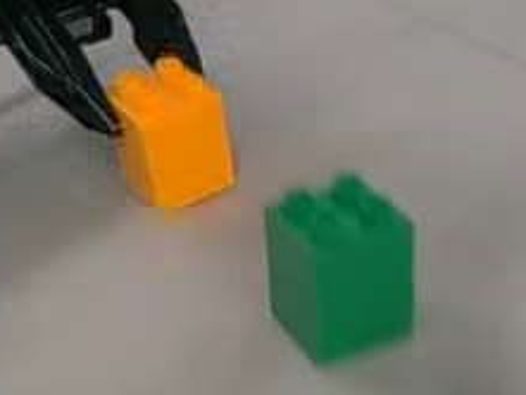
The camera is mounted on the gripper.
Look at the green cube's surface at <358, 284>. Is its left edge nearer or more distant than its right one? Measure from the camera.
nearer
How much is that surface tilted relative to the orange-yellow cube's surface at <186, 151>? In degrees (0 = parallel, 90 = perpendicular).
7°
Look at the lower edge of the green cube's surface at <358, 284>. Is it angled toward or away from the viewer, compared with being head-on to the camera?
away
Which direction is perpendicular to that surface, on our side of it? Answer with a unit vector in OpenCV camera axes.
[0.44, 0.38, -0.81]
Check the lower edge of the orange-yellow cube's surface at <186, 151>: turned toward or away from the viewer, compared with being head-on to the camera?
away
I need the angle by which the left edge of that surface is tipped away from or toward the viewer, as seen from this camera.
24° toward
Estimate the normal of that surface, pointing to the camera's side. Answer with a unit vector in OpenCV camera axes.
[0.43, 0.49, -0.76]
